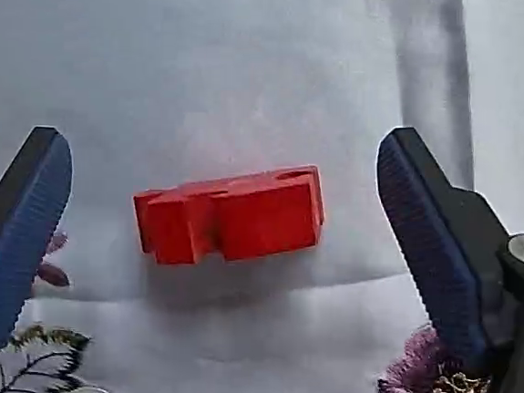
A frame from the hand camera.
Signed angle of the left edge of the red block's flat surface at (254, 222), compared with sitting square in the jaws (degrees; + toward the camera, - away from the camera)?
6
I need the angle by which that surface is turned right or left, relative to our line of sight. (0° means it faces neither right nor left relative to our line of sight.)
10 degrees right
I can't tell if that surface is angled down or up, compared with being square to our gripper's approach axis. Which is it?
Up
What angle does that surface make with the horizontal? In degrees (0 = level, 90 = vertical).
13 degrees
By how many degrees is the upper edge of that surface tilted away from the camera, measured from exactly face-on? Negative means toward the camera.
-21
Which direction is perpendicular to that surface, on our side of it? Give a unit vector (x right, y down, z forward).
[0.17, 0.31, -0.94]
